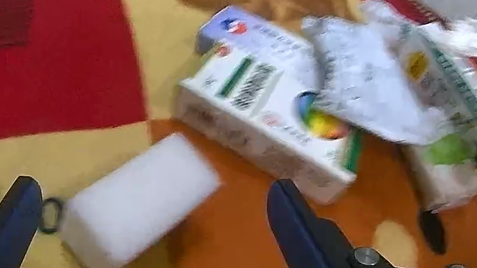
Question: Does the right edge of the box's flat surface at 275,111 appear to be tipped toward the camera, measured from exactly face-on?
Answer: nope

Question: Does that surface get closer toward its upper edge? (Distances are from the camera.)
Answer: nope

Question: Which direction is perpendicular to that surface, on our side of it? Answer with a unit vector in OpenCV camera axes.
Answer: [0.29, -0.56, -0.77]

